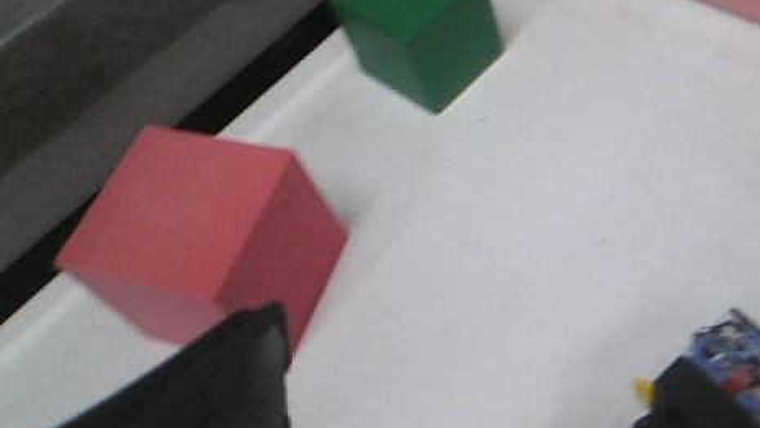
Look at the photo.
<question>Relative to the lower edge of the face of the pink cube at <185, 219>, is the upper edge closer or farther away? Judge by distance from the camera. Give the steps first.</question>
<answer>Normal (right, down, forward): [-0.26, -0.53, -0.81]
Result: Farther away.</answer>
